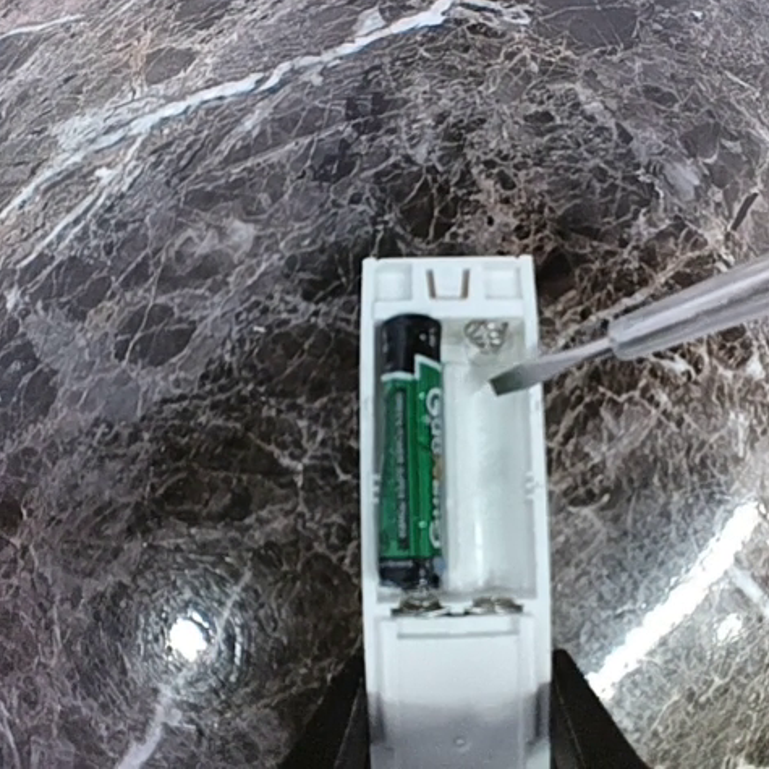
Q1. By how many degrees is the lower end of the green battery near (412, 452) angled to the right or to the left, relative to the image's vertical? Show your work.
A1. Ends: lower (411, 590); upper (414, 315)
Result: left by 1°

